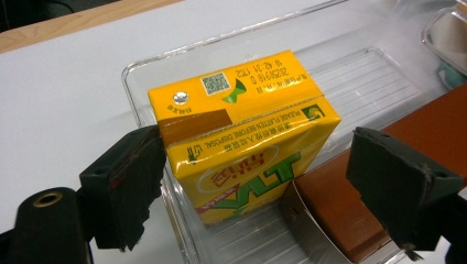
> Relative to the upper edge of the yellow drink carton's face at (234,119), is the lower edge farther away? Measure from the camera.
no
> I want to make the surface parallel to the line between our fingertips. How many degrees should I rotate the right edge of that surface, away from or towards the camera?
0 degrees
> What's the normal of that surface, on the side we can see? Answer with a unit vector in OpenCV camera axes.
(0.00, -0.47, -0.88)
